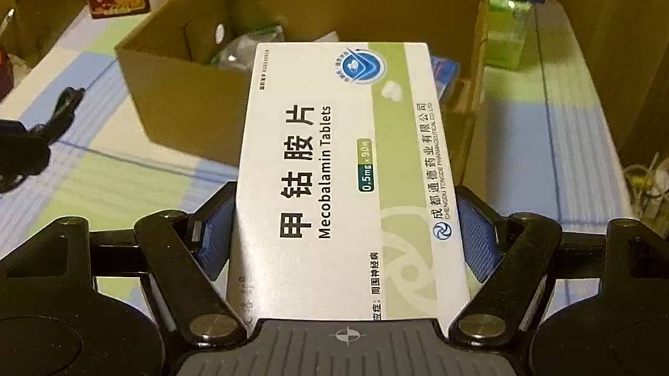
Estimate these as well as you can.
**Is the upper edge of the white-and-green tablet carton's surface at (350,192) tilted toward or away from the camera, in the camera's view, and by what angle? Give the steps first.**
Normal (right, down, forward): x=-0.02, y=-0.47, z=-0.88
Result: 27 degrees away from the camera

